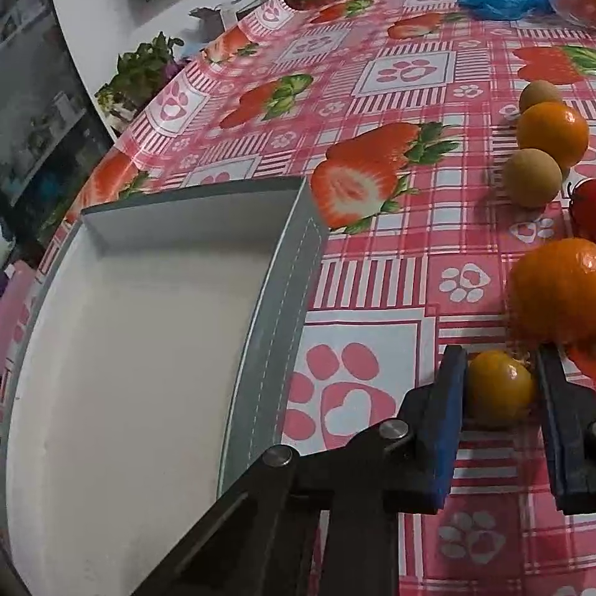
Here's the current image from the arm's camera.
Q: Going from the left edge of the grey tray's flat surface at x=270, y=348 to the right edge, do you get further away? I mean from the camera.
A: yes
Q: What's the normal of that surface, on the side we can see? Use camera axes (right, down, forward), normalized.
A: [0.90, 0.04, -0.44]
